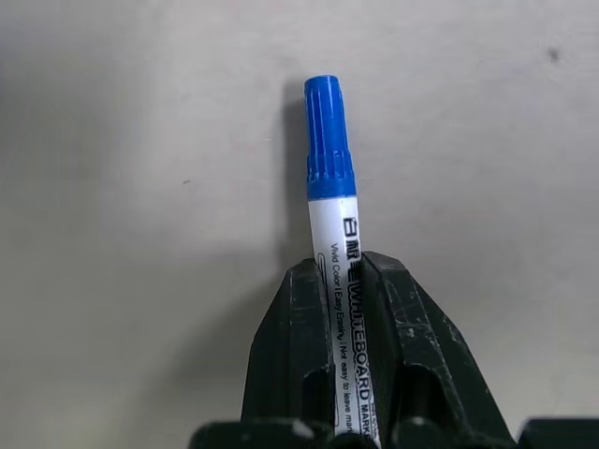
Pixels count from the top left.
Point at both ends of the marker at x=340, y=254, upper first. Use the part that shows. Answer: x=321, y=75 and x=359, y=447
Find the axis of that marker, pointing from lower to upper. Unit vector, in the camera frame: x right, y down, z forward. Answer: x=-0.11, y=-0.99, z=-0.07
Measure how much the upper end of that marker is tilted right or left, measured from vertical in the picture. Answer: 6 degrees left.
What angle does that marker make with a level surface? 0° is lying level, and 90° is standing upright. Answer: 2 degrees.
